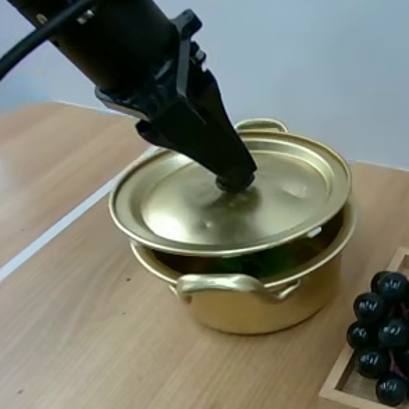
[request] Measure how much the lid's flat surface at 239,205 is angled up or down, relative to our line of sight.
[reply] 56° up
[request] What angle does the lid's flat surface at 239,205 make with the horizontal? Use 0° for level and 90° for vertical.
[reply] 2°
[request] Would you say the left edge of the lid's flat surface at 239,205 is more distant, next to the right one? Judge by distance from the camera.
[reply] yes
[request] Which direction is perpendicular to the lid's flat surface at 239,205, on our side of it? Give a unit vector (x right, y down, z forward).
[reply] (-0.18, -0.82, -0.54)
